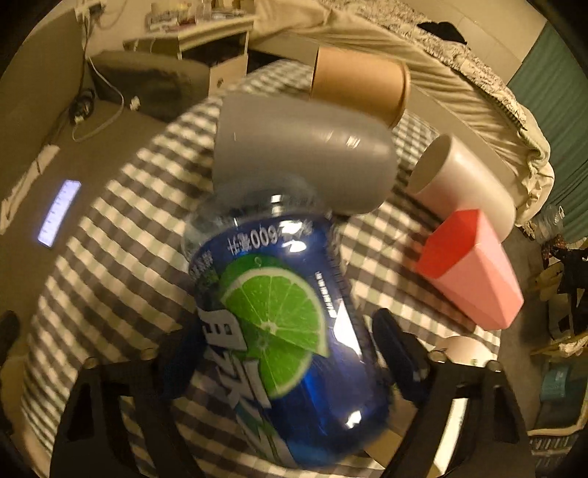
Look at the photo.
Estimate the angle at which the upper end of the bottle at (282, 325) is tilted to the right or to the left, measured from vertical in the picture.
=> 17 degrees left
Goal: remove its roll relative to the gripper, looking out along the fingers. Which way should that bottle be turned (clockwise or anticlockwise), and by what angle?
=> Turn it 20 degrees clockwise
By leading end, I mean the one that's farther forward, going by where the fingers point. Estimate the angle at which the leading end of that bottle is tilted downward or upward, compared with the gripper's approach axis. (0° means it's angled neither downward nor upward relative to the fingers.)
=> 58 degrees up
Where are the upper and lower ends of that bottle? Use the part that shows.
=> (243, 179) and (331, 464)
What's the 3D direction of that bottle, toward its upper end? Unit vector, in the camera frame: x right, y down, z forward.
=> (-0.29, -0.91, 0.31)
